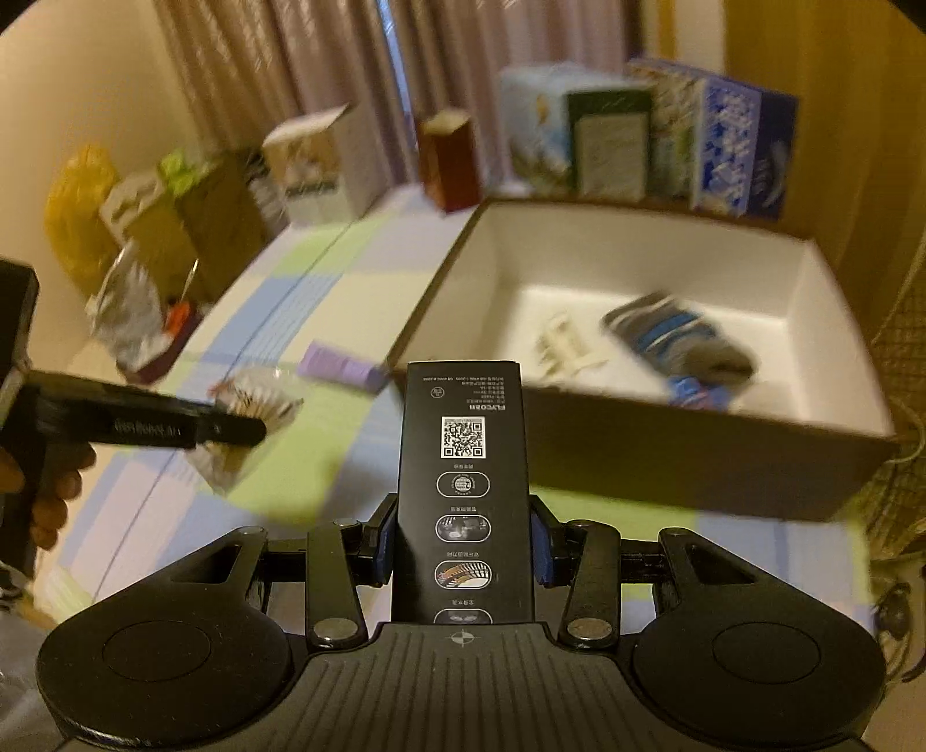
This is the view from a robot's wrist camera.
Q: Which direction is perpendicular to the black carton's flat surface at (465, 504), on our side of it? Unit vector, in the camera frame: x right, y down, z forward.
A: x=-0.05, y=-0.63, z=-0.78
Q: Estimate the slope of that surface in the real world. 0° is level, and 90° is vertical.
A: 7 degrees.
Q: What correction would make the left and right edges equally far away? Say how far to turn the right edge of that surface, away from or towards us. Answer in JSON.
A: {"turn": "away", "degrees": 3}
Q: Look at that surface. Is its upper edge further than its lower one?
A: Yes.
